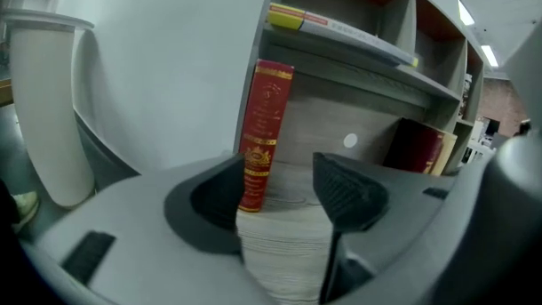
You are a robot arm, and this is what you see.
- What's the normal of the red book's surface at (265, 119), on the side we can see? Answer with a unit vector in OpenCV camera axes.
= x=-0.04, y=0.54, z=-0.84
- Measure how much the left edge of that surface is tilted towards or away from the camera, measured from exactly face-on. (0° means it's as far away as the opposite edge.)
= Away from the camera by 5°
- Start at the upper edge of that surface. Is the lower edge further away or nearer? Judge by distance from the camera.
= Further away
